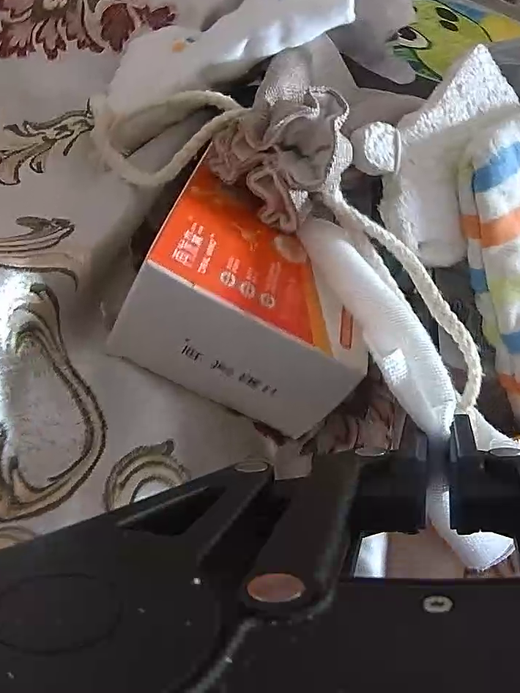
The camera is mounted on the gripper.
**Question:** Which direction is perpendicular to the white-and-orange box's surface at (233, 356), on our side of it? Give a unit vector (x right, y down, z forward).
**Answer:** (-0.14, 0.67, -0.73)

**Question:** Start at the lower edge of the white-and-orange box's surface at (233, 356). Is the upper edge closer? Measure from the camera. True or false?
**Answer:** true

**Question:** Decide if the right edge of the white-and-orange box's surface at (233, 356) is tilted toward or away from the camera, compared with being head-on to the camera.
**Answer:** toward the camera

